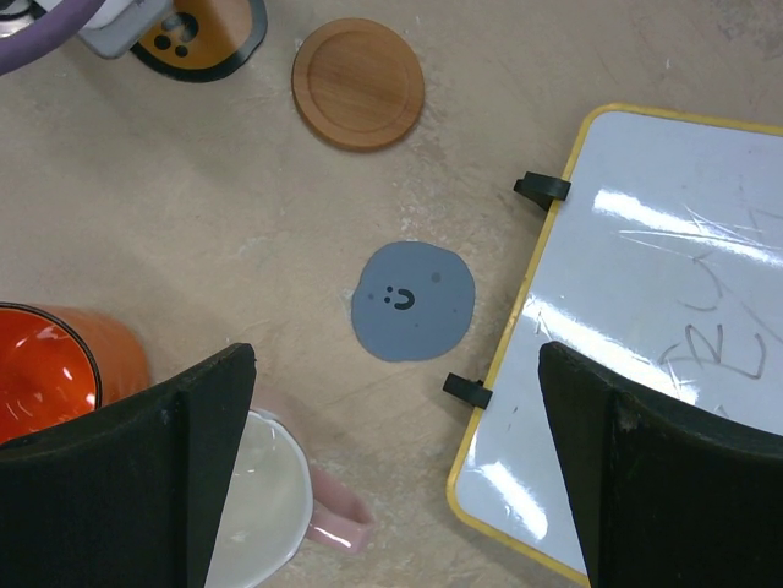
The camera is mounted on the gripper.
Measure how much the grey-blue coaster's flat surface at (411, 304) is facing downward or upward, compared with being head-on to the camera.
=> up by 1 deg
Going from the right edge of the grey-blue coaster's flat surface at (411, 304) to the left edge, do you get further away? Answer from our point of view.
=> no
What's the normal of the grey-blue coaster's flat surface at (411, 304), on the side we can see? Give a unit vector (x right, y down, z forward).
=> x=0.19, y=-0.04, z=-0.98
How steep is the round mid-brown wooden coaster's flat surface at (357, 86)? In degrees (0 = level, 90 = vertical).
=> 1 deg
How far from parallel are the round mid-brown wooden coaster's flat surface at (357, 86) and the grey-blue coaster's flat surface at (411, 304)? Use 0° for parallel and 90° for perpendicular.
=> 1 deg
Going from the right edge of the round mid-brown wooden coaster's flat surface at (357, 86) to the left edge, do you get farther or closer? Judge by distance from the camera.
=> closer
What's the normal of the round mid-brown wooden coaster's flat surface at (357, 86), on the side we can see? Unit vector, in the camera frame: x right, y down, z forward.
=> x=0.20, y=-0.03, z=-0.98
